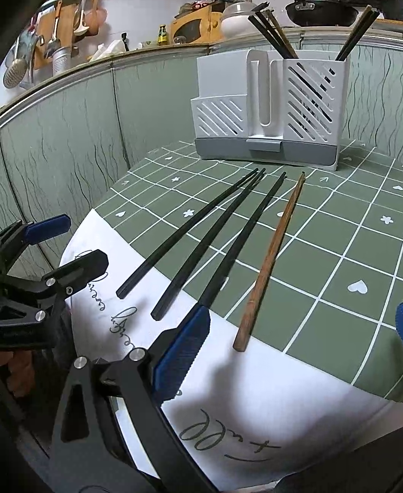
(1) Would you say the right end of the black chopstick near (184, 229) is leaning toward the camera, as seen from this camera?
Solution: no
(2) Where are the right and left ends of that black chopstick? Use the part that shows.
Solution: (258, 169) and (117, 296)
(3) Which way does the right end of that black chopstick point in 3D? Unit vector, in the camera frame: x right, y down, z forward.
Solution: x=0.64, y=-0.63, z=0.45
